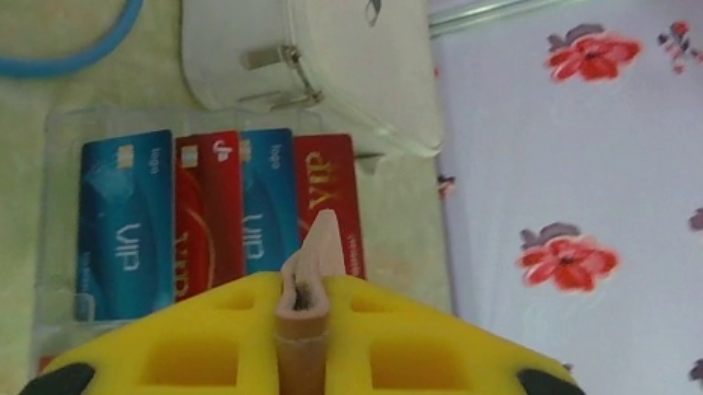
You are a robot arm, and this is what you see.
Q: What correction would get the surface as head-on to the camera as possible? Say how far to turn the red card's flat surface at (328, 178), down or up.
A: turn it 10° down
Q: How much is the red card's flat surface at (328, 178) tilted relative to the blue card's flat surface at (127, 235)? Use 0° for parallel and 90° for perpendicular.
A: 28°
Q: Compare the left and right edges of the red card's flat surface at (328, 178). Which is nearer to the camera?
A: left
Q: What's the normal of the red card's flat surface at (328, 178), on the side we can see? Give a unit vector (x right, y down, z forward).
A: (0.21, -0.14, -0.97)
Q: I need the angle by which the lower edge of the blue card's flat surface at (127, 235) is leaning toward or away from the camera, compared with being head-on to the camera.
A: 5° toward
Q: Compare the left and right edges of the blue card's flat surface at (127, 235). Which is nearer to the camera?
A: right
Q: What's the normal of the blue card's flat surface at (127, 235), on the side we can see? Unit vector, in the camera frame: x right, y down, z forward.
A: (-0.27, -0.10, -0.96)
